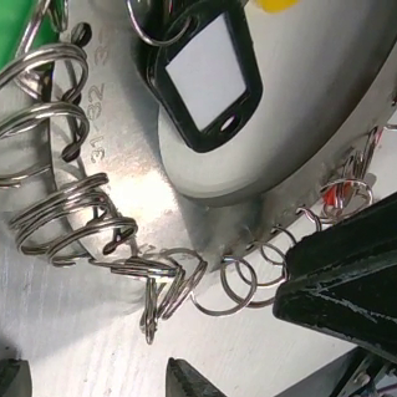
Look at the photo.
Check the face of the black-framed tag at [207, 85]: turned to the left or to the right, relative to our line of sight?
Right
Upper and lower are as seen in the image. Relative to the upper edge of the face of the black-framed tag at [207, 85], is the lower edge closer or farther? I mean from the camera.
Farther
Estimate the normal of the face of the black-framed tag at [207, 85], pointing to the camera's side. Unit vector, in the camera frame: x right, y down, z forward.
x=0.65, y=0.59, z=-0.48
